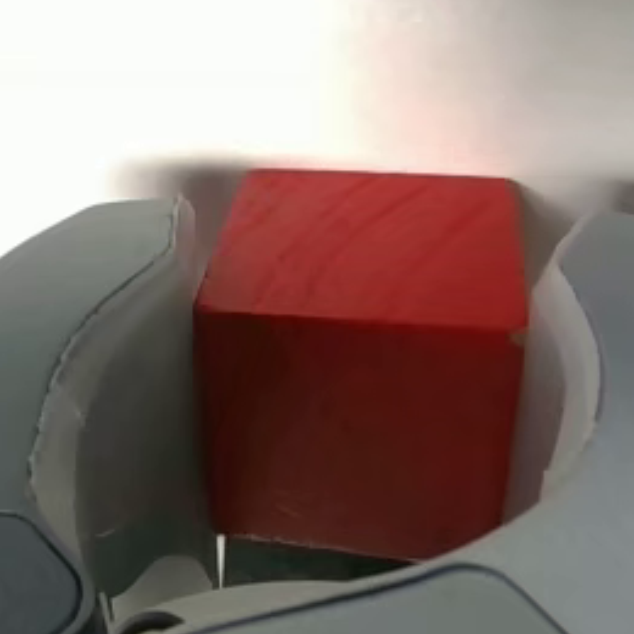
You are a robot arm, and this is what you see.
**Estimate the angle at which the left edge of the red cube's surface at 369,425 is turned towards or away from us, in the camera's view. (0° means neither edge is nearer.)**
away by 6°

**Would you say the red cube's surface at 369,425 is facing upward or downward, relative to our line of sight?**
down

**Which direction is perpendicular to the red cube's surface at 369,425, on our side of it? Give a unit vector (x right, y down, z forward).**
[-0.13, 0.49, -0.86]

